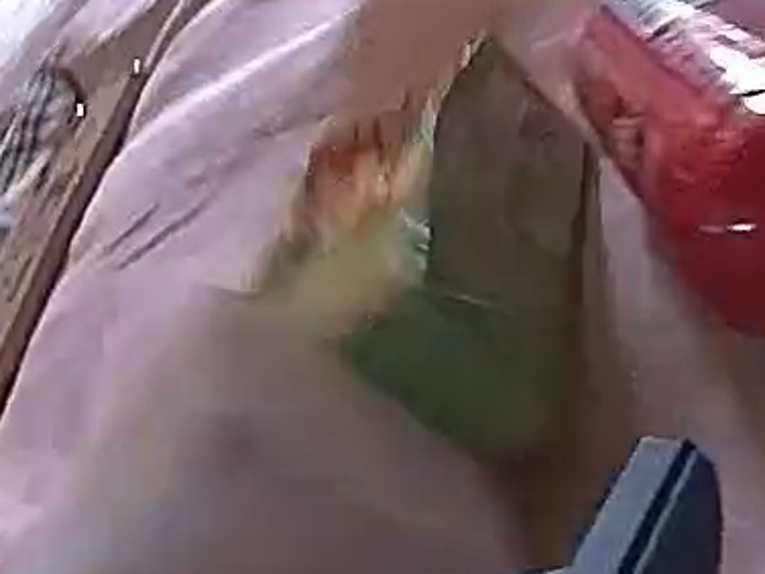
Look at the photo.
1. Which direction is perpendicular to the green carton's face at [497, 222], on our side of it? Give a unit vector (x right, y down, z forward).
[0.72, -0.39, -0.57]
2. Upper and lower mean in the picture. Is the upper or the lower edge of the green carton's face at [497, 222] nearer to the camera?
lower
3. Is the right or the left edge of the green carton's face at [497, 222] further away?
right
